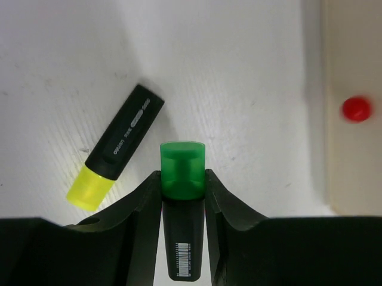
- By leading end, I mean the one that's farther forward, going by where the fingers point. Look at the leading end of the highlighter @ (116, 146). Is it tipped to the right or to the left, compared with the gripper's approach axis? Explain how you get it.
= Ends: upper (151, 92); lower (77, 206)
Axis, lower to upper (right, down, forward): x=0.56, y=-0.83, z=-0.06
Fingers: x=0.00, y=-0.76, z=0.65
Result: To the right
